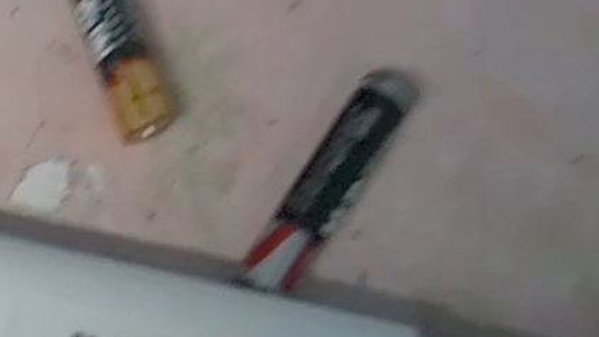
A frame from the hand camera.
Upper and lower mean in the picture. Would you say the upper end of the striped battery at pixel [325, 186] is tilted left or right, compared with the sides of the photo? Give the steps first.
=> Ends: upper [399, 69]; lower [259, 293]
Result: right
